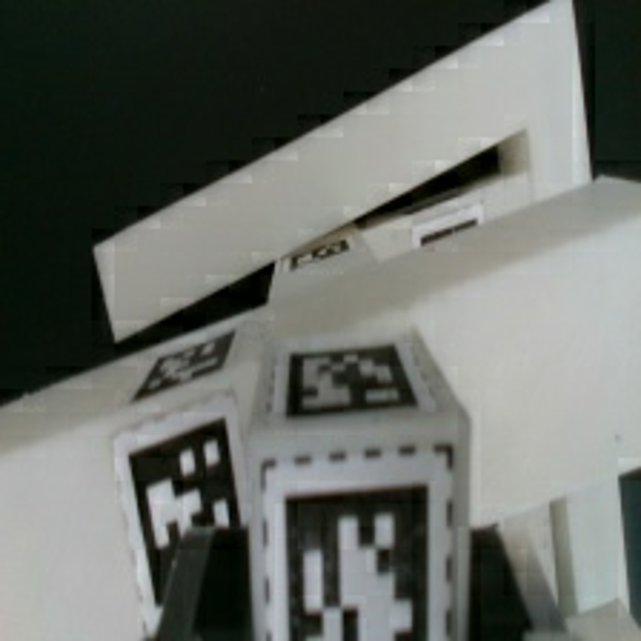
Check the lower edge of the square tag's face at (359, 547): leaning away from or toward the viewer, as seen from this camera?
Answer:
away
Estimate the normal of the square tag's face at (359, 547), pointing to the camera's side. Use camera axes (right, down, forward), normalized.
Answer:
x=0.03, y=0.21, z=-0.98
